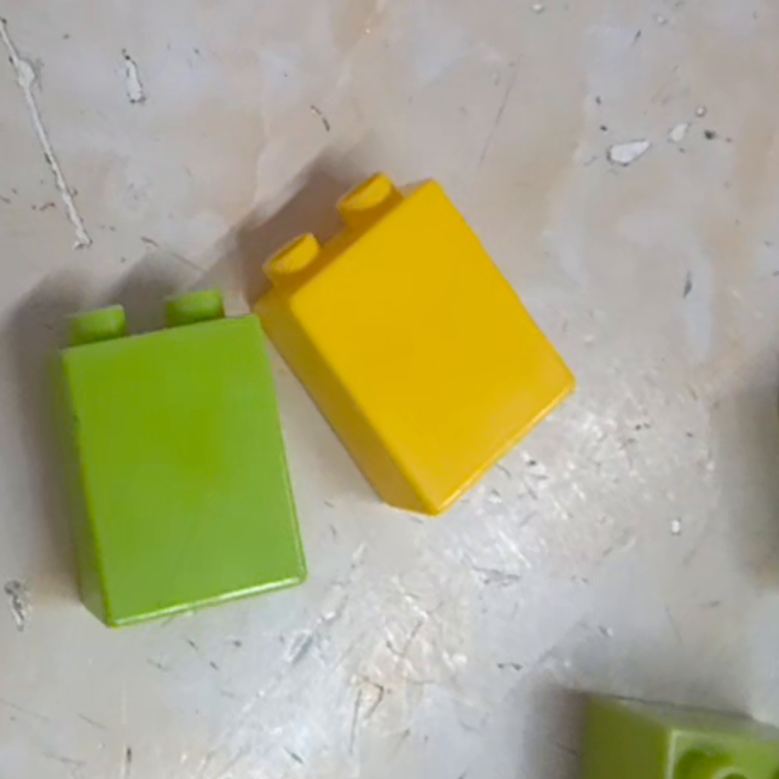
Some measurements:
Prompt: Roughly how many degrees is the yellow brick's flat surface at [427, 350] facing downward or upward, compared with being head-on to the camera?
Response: up by 2 degrees

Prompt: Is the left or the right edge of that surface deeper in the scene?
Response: right

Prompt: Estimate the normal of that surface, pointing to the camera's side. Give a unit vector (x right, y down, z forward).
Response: (0.46, 0.00, -0.89)

